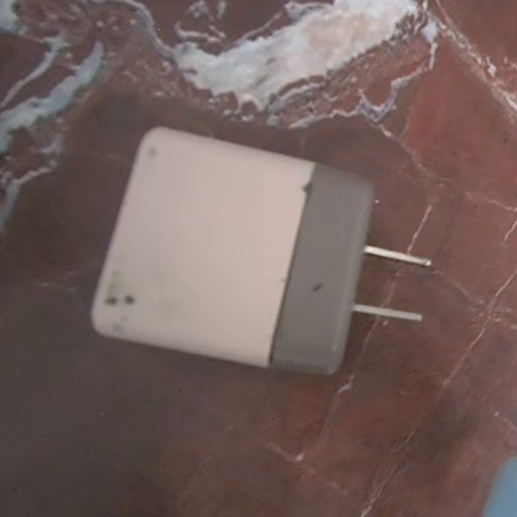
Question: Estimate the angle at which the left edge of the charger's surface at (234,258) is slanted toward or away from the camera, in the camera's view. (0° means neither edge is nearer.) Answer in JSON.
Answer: {"direction": "away", "degrees": 10}

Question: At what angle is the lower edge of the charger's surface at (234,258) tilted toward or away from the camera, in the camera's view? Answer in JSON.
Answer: {"direction": "toward", "degrees": 7}

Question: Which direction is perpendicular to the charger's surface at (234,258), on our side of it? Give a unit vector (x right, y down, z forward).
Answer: x=-0.14, y=-0.13, z=-0.98

